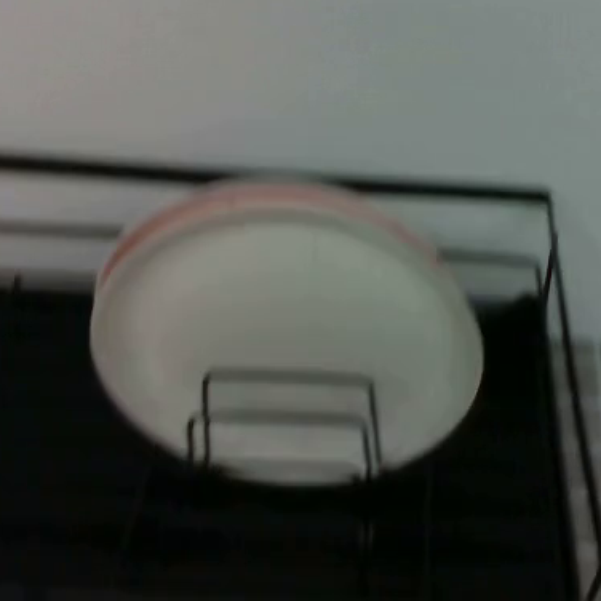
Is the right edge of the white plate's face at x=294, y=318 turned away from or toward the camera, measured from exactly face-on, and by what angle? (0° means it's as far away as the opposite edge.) 8 deg toward
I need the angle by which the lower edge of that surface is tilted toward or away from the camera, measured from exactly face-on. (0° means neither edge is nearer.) 32 deg away
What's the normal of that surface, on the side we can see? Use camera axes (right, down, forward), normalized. (-0.11, 0.51, -0.85)
